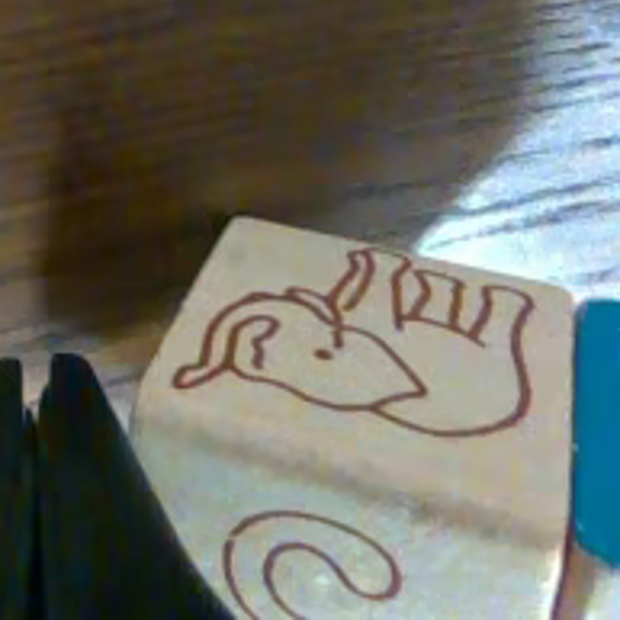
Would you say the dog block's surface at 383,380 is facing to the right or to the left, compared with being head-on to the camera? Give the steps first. Normal (right, down, forward): [0.12, -0.71, -0.69]
Result: To the right.
